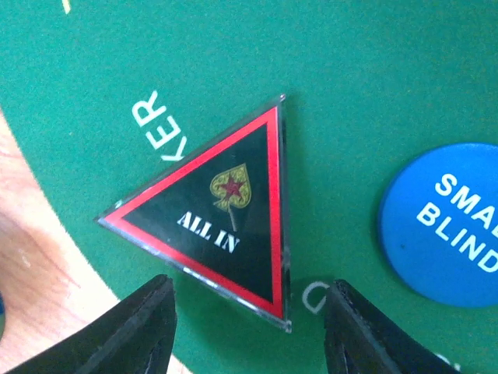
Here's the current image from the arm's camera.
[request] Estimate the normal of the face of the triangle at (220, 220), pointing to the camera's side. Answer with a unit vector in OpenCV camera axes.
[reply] [-0.10, 0.08, -0.99]
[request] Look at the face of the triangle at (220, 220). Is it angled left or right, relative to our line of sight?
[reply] left
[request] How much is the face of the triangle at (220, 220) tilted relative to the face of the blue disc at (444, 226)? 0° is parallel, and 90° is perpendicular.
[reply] 2°
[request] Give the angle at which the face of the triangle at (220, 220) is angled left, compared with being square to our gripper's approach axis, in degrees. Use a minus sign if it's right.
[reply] 5
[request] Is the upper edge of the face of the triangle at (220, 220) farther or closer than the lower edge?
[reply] closer
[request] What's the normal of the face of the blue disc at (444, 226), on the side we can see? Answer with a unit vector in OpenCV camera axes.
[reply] [-0.12, 0.05, -0.99]
